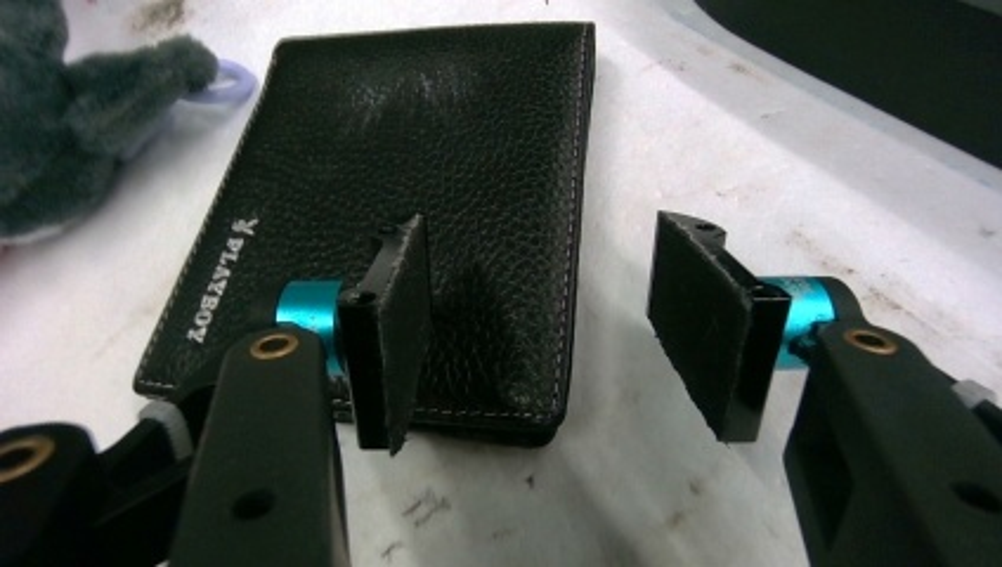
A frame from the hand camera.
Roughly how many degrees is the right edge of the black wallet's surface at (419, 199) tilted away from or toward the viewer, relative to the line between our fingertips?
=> 10° toward the viewer
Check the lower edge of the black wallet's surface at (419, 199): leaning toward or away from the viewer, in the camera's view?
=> Toward the viewer
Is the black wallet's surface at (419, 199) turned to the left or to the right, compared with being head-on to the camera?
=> To the left
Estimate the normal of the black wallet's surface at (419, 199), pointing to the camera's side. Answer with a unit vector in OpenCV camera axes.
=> [-0.17, -0.43, -0.89]
